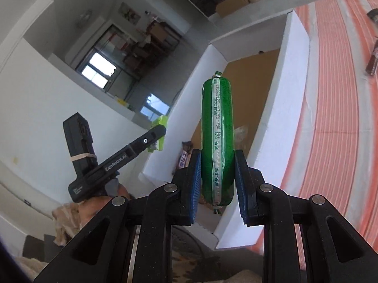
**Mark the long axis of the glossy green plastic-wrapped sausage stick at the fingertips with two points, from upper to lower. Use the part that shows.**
(x=217, y=71) and (x=217, y=207)

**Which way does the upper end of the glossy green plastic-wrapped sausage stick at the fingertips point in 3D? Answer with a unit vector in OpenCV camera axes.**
(0.04, -0.98, 0.17)

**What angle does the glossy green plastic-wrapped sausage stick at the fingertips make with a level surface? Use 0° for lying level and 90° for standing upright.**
17 degrees

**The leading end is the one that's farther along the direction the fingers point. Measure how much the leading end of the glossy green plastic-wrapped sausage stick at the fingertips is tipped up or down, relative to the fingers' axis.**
55 degrees up

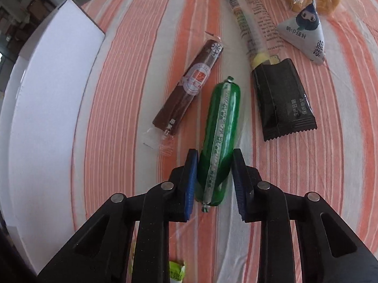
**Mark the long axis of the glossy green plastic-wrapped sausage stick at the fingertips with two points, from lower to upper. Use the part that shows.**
(x=206, y=212) and (x=229, y=76)

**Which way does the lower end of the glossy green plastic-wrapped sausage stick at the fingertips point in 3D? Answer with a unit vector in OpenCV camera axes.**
(-0.19, 0.98, -0.04)

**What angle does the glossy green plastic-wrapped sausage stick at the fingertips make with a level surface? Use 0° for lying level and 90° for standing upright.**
1 degree

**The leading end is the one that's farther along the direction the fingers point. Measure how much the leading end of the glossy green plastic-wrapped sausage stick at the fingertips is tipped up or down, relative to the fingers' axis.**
61 degrees up

